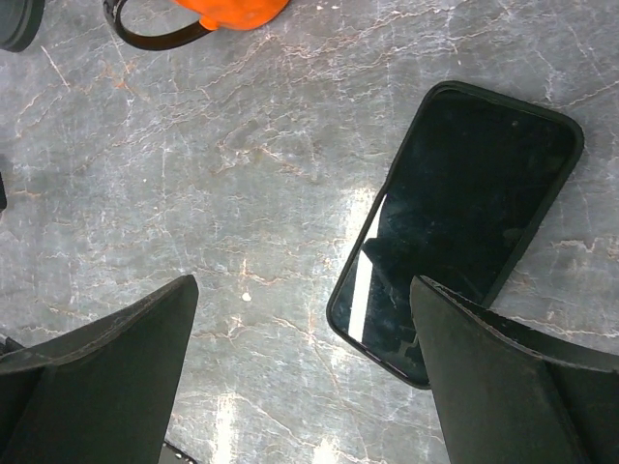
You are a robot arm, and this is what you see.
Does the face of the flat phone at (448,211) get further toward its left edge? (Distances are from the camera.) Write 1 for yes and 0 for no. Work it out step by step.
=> Normal (right, down, forward): (-0.49, 0.06, -0.87)
Result: 1
